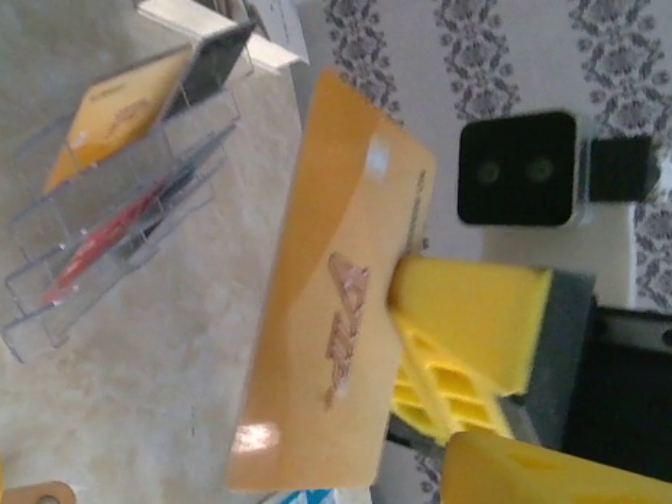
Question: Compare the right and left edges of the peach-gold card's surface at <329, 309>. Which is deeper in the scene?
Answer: the right edge

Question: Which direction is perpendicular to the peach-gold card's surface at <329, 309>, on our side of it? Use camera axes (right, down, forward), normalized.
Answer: (0.81, 0.06, -0.59)

